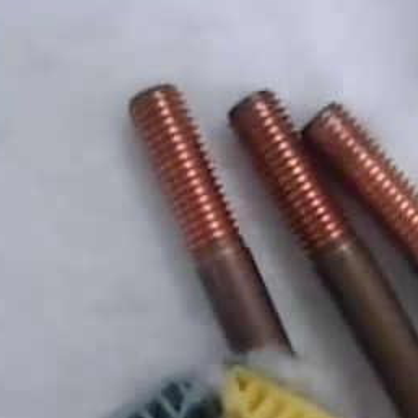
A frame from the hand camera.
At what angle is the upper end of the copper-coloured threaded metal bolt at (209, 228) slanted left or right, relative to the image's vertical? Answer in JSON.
{"direction": "left", "degrees": 24}

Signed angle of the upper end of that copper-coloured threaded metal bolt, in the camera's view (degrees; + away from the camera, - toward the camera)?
2

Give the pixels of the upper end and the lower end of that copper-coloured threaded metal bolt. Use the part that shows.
(147, 89) and (269, 364)

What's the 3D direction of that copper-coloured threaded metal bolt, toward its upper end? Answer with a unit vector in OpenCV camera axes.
x=-0.40, y=-0.91, z=0.06

